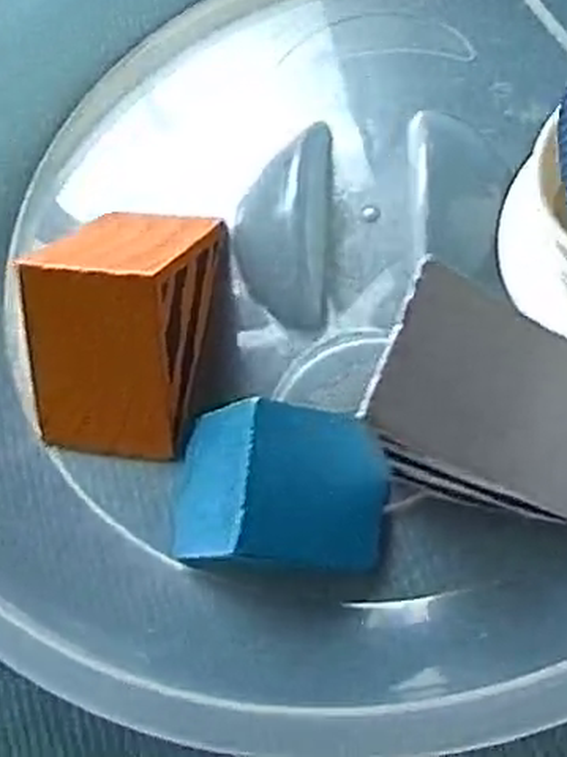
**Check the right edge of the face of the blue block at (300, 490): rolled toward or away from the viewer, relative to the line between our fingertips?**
Away

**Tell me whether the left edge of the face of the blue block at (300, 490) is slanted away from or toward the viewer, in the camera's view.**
Toward

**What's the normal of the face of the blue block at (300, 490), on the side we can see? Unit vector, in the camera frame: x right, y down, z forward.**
(0.43, -0.22, -0.87)

